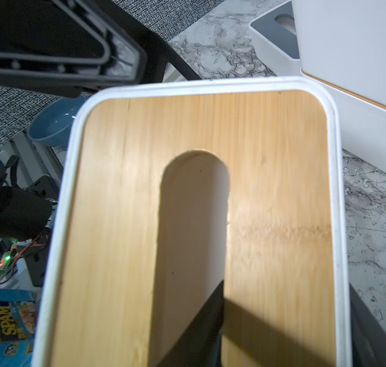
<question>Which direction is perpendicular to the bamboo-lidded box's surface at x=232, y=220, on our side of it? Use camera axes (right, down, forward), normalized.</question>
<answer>(-0.47, -0.17, -0.87)</answer>
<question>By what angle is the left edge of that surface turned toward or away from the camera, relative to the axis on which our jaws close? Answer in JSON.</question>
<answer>{"direction": "away", "degrees": 4}</answer>
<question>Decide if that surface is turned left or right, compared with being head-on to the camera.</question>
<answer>left</answer>
